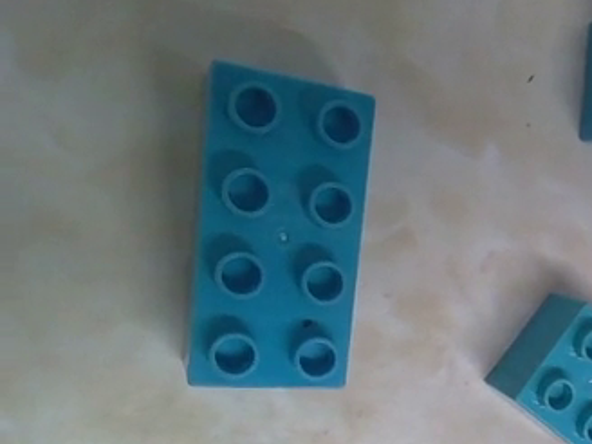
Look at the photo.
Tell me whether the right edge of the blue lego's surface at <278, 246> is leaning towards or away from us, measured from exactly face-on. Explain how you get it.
Normal (right, down, forward): [0.19, 0.05, -0.98]
Result: away from us
